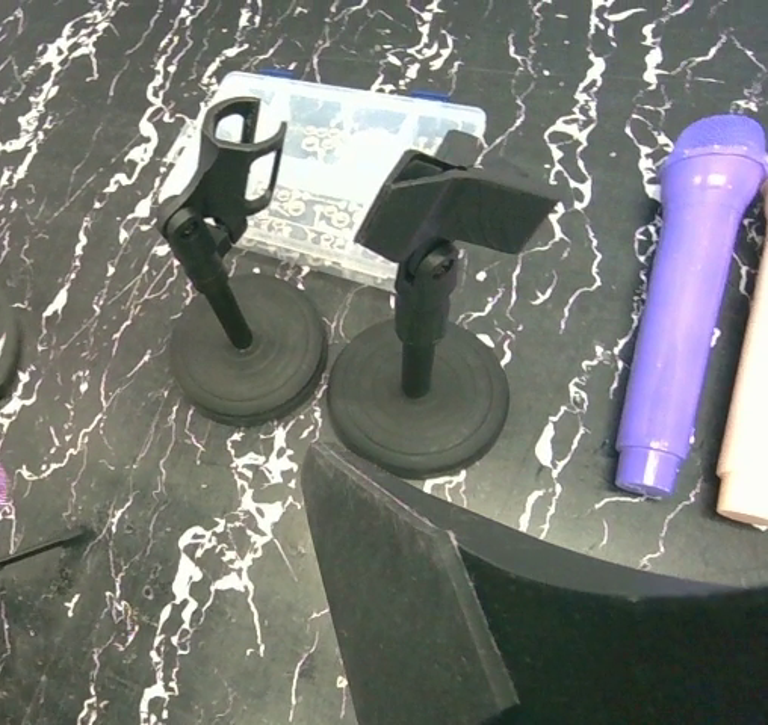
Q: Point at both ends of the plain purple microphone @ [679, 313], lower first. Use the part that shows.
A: [642, 494] and [721, 115]
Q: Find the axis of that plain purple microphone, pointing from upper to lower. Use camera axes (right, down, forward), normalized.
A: x=-0.25, y=0.92, z=-0.29
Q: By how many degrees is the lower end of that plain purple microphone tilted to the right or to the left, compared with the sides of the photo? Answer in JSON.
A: {"direction": "left", "degrees": 12}
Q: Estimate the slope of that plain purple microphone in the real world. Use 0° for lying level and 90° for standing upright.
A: 4 degrees
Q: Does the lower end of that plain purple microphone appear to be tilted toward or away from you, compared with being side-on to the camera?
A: Toward
